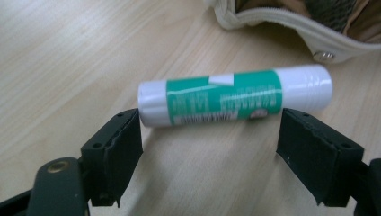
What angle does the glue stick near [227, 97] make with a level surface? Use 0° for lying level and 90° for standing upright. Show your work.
Ends: left [138, 108]; right [332, 85]
Axis, right to left (right, down, forward): [-0.99, 0.12, 0.00]
Up: [-0.04, -0.41, -0.91]
Result: 1 deg

